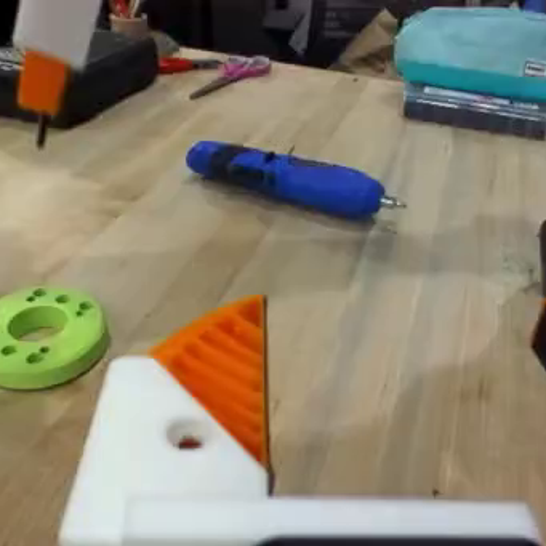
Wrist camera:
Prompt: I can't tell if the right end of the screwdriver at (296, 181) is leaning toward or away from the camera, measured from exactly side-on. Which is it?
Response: toward the camera

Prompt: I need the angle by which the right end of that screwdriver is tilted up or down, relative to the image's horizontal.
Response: 15 degrees down

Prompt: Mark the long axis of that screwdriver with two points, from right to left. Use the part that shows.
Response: (404, 211) and (187, 151)

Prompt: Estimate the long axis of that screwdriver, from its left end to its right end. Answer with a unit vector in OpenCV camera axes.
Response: x=0.89, y=0.30, z=-0.34

